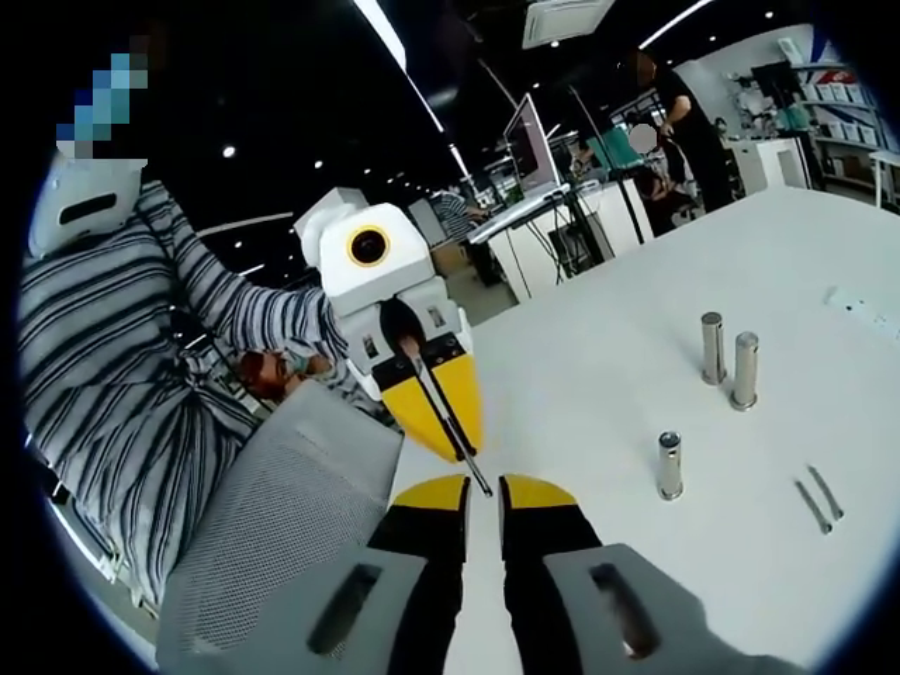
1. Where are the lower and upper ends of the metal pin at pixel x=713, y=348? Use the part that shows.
x=713, y=384 and x=711, y=312
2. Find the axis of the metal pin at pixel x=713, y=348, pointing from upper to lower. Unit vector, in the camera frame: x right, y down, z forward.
(0.48, 0.82, 0.32)
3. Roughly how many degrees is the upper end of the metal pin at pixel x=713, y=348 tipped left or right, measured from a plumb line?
0°
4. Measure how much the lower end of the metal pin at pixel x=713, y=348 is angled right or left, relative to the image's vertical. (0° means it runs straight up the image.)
Right by 2°
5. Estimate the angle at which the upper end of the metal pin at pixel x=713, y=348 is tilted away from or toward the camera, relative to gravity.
0°
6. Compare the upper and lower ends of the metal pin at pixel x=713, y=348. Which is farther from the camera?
Lower
